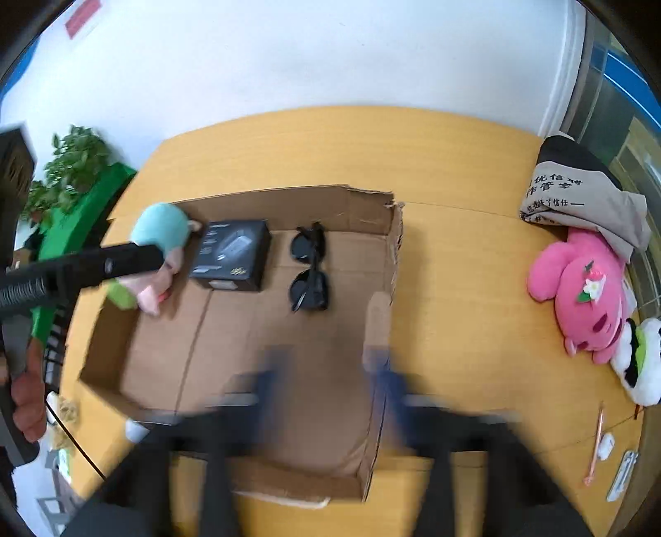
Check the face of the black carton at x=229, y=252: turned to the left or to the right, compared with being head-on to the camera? To the left.
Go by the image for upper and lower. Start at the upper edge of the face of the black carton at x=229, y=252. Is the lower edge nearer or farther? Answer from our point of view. Nearer.
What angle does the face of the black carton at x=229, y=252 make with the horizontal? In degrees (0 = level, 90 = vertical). 3 degrees.
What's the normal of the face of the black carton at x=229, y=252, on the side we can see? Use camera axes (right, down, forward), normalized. (-0.09, -0.46, -0.88)
